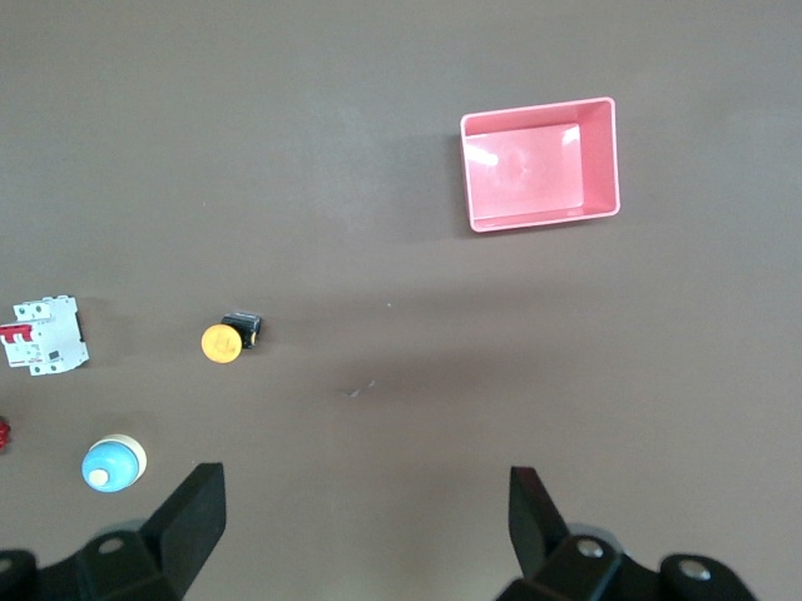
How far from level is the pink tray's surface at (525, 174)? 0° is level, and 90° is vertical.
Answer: 0 degrees.
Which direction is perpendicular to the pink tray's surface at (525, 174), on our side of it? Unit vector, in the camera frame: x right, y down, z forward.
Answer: x=0.00, y=0.17, z=-0.99
